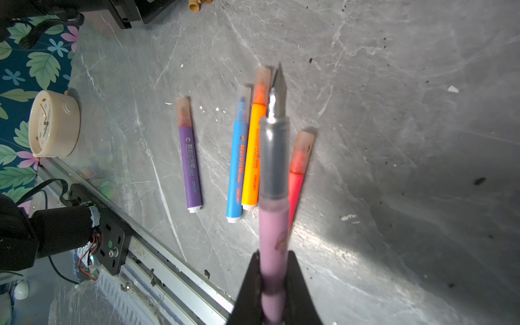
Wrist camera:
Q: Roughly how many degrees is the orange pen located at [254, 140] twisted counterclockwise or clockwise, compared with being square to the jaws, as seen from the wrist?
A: Clockwise by 7°
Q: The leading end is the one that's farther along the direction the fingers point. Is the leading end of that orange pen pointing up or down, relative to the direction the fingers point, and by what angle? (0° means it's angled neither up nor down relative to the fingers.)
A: Up by 62°
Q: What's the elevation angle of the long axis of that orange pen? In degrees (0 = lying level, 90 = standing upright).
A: 1°
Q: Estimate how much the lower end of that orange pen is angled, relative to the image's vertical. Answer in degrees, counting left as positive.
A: 6
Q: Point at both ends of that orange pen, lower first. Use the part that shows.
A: [247, 210] and [262, 66]
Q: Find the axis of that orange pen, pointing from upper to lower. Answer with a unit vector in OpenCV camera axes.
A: (-0.11, 0.99, 0.01)
